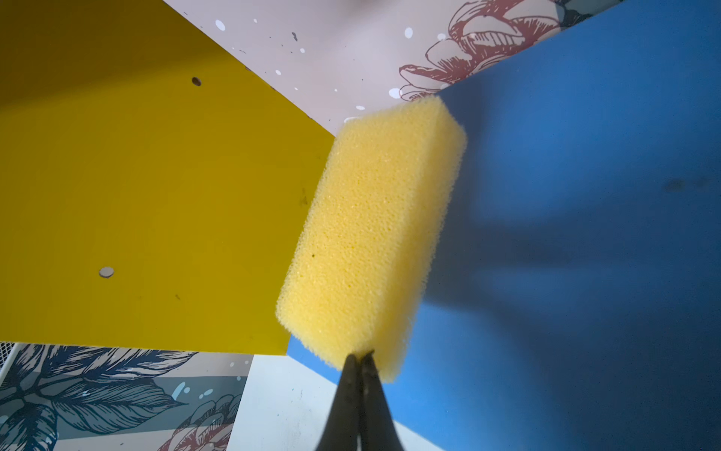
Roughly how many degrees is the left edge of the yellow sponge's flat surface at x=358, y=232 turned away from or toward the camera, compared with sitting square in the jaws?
away from the camera by 37°
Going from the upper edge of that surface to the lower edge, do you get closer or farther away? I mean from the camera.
closer
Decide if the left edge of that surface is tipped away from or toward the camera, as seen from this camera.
away from the camera
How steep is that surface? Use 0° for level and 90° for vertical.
8°
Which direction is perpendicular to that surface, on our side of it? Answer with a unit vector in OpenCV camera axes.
[-0.59, -0.33, -0.74]
